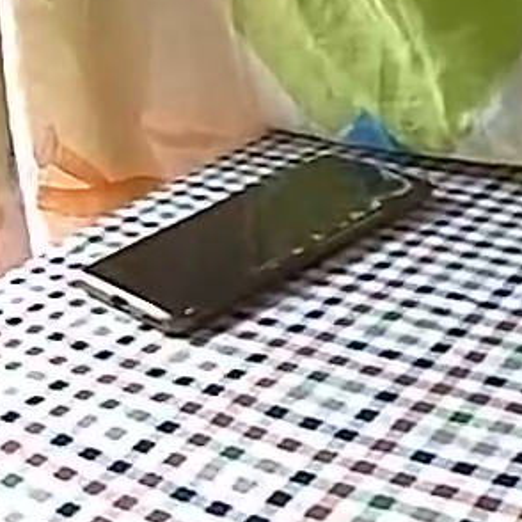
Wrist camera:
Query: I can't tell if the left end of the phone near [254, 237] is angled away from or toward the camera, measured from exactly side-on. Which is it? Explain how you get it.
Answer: Ends: left [94, 318]; right [418, 160]
Axis, right to left (right, down, forward): x=-0.76, y=0.36, z=-0.54
Result: toward the camera
